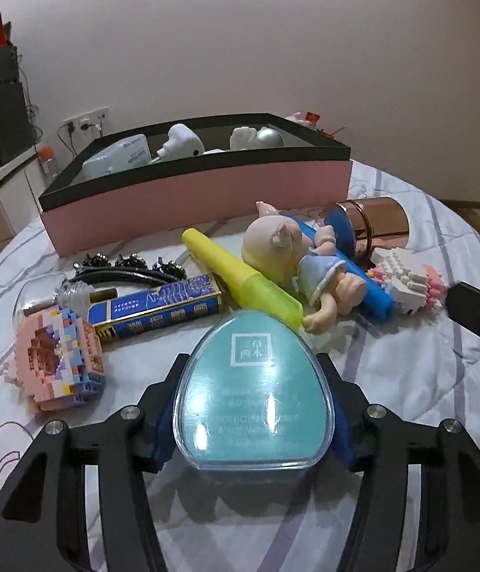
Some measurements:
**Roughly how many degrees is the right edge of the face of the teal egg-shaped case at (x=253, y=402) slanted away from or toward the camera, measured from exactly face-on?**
0°.

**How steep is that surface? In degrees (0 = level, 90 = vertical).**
6°.

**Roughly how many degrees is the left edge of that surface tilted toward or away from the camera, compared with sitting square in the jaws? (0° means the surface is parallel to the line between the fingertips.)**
Away from the camera by 1°.

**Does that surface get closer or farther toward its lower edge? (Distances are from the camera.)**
Closer.

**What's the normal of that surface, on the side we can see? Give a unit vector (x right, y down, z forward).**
(-0.03, -0.80, -0.60)

